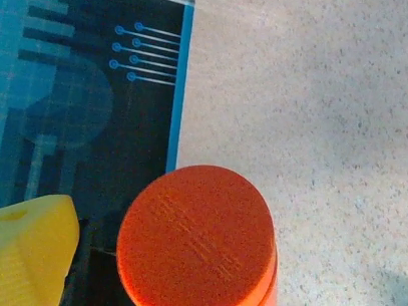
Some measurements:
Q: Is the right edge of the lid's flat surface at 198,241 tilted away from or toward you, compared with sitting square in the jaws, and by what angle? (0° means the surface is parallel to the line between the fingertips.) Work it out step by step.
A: Normal (right, down, forward): [-0.08, -0.48, -0.88]
Line between the fingertips: [0.99, 0.00, -0.12]
Result: away by 1 degree
